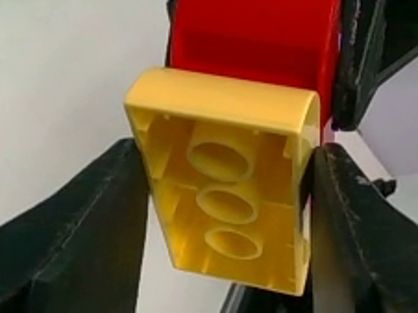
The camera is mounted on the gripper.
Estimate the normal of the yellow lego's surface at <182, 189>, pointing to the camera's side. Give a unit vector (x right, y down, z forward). (-0.21, 0.78, -0.59)
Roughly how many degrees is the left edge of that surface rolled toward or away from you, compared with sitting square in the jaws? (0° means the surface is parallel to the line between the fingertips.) 10° away from me
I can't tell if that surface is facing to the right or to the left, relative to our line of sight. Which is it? to the left
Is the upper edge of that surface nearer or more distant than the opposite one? nearer
